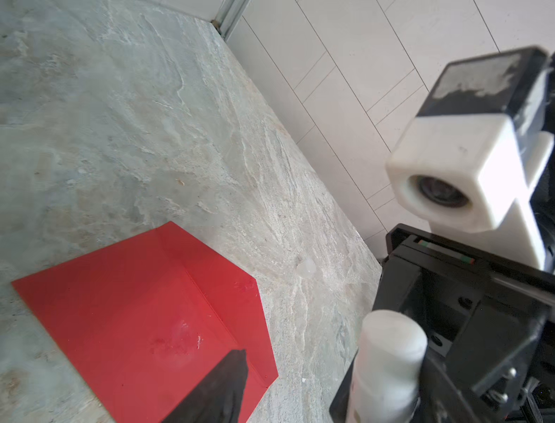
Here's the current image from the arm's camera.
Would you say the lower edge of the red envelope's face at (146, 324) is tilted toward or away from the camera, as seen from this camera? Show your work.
Normal (right, down, forward): [0.60, -0.49, -0.63]
Result: Toward
